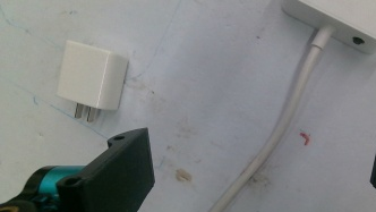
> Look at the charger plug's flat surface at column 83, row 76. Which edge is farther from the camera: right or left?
Left
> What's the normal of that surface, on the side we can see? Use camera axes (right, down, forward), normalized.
[-0.31, -0.07, -0.95]
